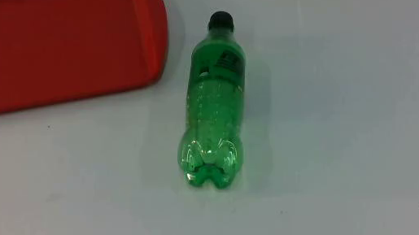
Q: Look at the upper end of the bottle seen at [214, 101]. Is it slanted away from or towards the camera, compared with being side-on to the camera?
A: away from the camera
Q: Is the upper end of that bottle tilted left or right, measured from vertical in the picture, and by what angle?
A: right by 5°
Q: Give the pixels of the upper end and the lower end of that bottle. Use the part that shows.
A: [221, 12] and [207, 187]
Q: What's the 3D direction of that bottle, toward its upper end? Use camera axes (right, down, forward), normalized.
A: [0.07, -0.77, 0.64]
